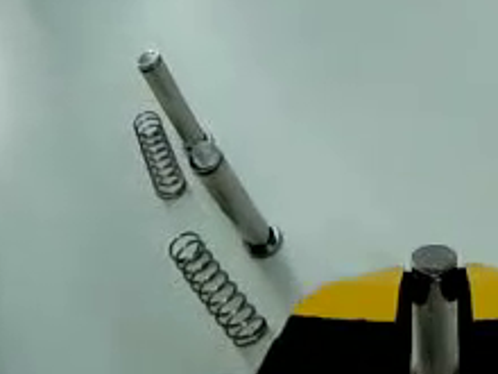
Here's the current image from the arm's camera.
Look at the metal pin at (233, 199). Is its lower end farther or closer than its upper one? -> farther
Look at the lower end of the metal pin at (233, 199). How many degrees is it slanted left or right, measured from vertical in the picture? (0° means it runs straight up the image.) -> 34 deg right
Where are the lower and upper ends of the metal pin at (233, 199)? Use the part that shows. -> (272, 254) and (196, 142)
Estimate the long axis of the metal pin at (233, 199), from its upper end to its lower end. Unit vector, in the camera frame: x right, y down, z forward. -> (0.34, 0.56, 0.76)
